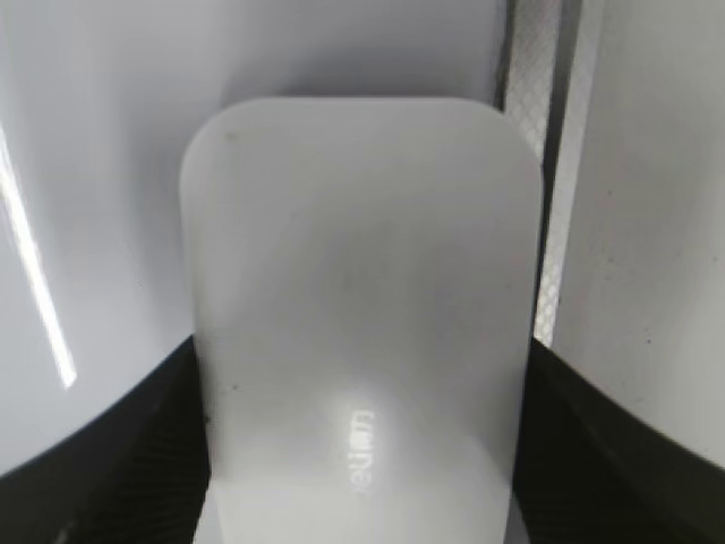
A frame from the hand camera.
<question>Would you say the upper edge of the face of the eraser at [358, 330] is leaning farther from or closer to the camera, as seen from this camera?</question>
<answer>Closer.</answer>
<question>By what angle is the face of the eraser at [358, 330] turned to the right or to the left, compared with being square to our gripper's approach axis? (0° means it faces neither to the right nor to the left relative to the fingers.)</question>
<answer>1° left.</answer>
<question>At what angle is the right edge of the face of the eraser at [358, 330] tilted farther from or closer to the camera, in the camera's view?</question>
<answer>0°.</answer>
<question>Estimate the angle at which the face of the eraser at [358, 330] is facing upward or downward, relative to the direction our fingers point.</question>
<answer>11° up.</answer>
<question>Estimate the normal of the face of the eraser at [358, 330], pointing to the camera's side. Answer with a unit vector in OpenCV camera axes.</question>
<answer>[0.00, 0.27, -0.96]</answer>
